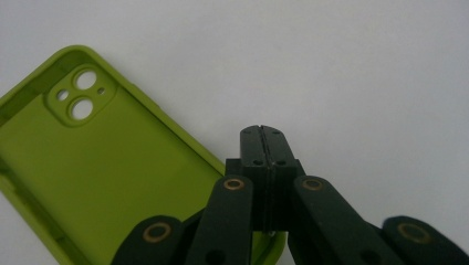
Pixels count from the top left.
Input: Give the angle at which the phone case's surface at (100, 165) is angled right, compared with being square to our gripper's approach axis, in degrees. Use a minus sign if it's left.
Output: -2
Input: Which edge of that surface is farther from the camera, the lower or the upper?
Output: upper
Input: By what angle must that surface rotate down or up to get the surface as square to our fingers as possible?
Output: turn it down by 34°
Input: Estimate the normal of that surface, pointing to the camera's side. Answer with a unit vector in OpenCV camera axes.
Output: x=-0.04, y=-0.29, z=-0.96
